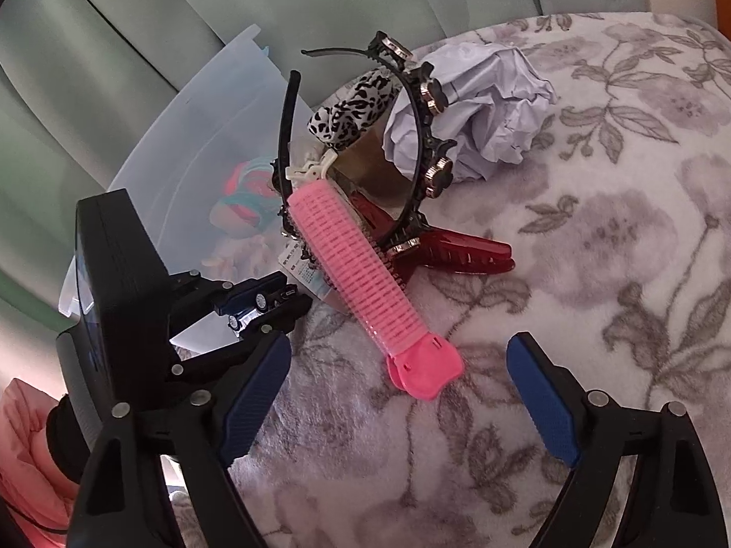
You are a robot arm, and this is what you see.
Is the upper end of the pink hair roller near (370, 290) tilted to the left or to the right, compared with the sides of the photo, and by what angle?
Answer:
35° left
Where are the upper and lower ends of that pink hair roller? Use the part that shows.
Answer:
(301, 186) and (443, 391)
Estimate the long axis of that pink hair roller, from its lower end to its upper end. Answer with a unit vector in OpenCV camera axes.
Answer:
[-0.57, -0.82, 0.04]
